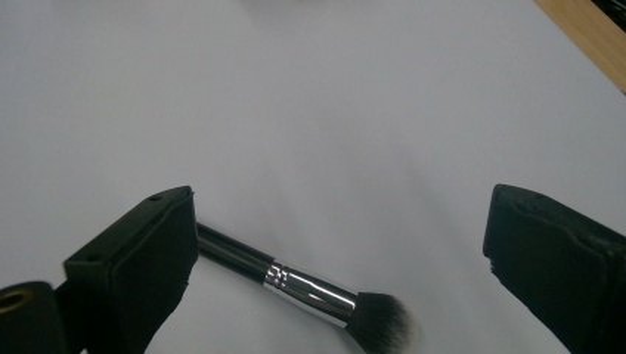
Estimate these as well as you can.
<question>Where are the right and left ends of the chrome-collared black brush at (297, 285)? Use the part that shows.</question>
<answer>(408, 338) and (192, 235)</answer>
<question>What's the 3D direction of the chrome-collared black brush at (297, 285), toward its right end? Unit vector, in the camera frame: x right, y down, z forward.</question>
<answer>x=0.91, y=0.38, z=-0.15</answer>
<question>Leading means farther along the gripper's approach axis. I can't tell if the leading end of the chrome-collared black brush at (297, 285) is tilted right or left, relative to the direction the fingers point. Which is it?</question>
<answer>left</answer>
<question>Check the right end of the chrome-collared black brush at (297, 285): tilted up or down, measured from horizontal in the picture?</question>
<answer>down</answer>
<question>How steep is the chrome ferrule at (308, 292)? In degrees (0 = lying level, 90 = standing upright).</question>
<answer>4 deg</answer>
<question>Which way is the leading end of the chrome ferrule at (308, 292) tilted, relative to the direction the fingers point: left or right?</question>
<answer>left</answer>
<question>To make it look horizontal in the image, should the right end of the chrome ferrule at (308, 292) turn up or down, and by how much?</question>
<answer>turn it 26 deg up</answer>
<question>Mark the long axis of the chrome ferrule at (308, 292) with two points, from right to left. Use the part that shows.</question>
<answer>(352, 313) and (267, 272)</answer>
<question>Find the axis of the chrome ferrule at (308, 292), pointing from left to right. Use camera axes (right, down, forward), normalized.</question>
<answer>x=0.91, y=0.39, z=-0.14</answer>
